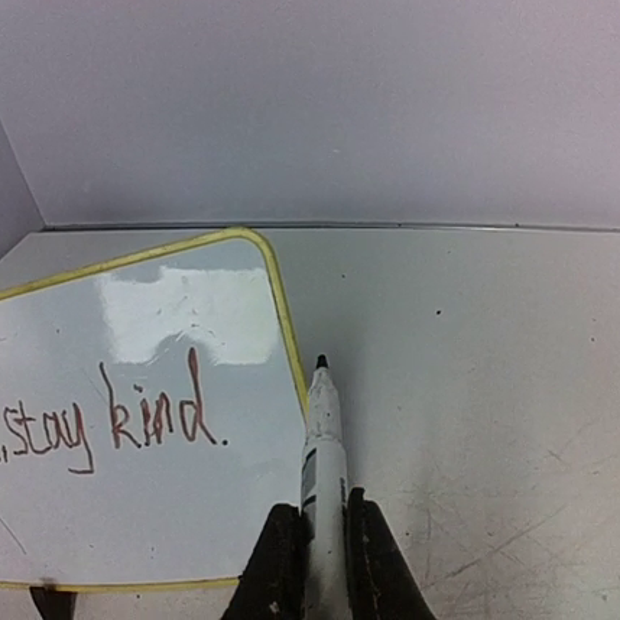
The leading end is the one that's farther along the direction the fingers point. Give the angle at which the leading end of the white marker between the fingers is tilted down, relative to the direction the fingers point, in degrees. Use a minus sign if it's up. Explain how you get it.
Ends: upper (322,356); lower (327,619)
Axis, lower to upper (right, down, forward): [0.02, -0.35, 0.94]
Fingers: [0.02, -0.51, 0.86]
Result: 10
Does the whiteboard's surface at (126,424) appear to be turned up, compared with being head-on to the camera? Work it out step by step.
Normal (right, down, forward): [-0.10, 0.11, -0.99]
Result: No.
